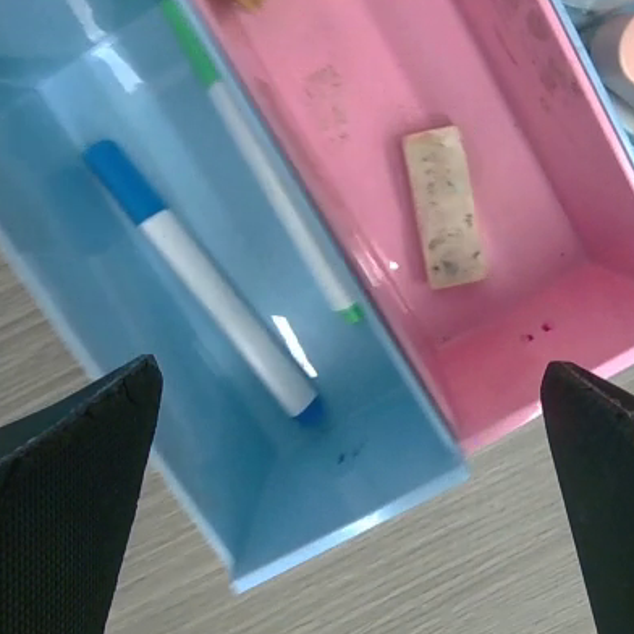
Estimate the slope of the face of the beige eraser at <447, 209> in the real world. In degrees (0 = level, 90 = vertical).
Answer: 2 degrees
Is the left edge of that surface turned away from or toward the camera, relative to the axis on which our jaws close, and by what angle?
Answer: 1 degree away from the camera
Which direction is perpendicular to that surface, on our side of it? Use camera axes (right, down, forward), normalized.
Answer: (-0.09, 0.26, -0.96)
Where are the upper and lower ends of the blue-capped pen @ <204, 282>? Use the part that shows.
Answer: <93, 145> and <308, 408>
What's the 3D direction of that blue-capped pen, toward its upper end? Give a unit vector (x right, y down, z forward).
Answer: (-0.60, -0.77, -0.20)
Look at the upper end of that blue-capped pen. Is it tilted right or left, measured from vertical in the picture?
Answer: left
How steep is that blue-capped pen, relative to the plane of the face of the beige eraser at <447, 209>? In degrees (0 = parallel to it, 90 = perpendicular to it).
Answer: 2 degrees
